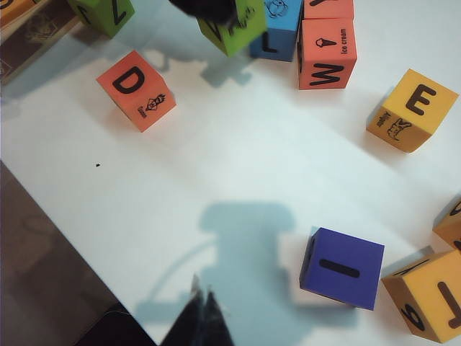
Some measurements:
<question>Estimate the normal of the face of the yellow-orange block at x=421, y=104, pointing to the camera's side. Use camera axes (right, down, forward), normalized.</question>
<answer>[-0.10, -0.32, -0.94]</answer>
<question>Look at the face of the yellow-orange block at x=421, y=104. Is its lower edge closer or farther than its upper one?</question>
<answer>Closer.</answer>
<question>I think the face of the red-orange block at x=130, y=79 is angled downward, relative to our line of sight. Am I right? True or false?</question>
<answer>False.</answer>
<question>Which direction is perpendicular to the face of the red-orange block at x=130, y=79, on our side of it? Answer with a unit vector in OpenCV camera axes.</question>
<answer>[-0.10, -0.32, -0.94]</answer>
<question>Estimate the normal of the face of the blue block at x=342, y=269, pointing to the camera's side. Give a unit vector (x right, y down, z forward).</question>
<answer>[-0.10, -0.33, -0.94]</answer>
